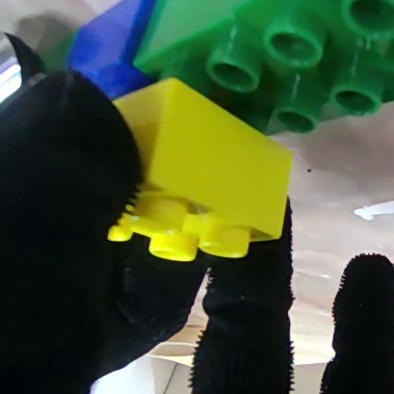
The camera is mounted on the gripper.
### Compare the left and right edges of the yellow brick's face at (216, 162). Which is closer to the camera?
Left.

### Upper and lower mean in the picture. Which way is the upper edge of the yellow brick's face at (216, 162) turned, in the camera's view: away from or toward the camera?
Away.

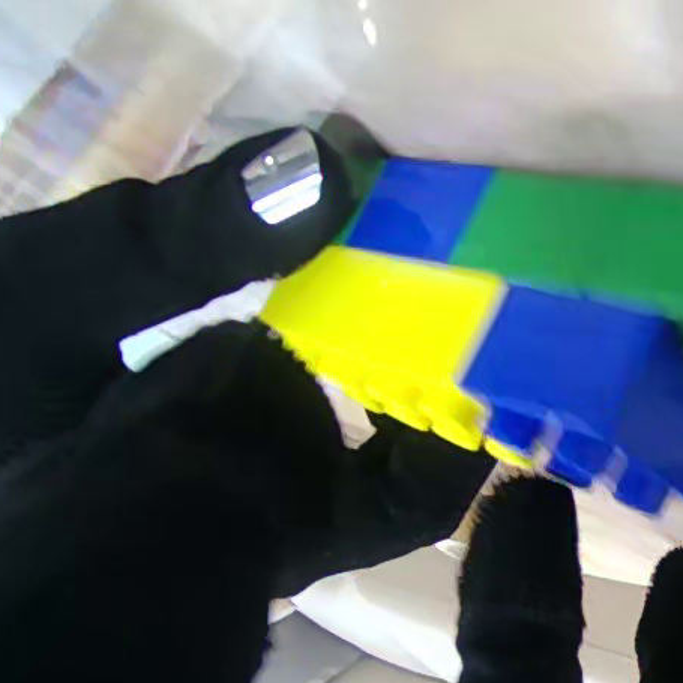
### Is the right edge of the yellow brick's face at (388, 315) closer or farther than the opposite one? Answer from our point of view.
Closer.

